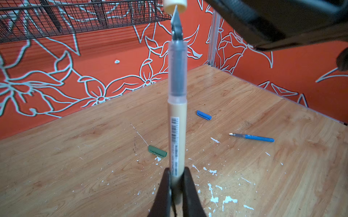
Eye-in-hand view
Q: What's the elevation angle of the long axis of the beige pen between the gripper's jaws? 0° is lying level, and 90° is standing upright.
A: 67°
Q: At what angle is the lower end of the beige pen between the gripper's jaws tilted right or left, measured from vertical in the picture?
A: 0°
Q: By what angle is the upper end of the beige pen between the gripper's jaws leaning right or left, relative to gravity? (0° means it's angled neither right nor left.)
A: 4° right
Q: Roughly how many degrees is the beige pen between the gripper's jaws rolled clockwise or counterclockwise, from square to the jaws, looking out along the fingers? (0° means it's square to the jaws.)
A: 0°
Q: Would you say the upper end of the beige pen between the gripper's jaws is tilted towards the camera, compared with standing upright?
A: no
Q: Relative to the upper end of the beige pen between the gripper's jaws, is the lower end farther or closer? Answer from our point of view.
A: farther
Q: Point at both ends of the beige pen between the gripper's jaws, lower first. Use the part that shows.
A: (177,204) and (178,7)
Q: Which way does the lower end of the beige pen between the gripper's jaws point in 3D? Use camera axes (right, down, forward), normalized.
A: (0.00, 0.95, 0.31)
